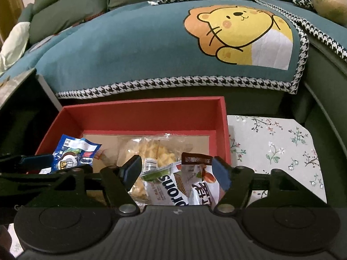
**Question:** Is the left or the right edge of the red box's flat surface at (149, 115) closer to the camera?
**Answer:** Right.

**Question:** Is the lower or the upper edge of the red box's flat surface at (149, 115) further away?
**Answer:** Lower.

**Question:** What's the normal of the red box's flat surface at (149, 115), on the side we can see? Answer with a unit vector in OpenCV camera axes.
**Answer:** (-0.13, 0.76, -0.64)

